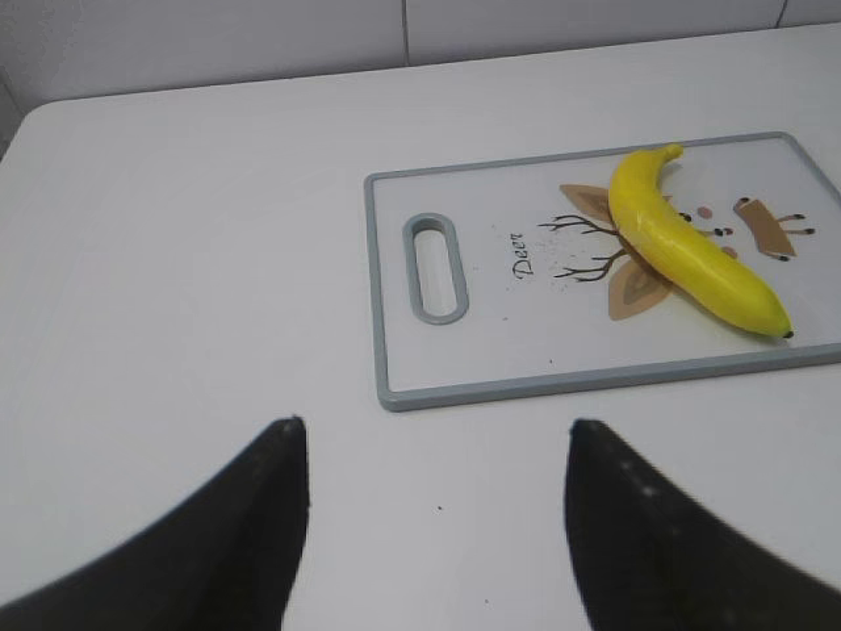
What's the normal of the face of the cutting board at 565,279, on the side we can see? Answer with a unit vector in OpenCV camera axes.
x=-0.05, y=-0.63, z=-0.77
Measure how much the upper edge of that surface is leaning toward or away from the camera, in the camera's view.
43 degrees away.
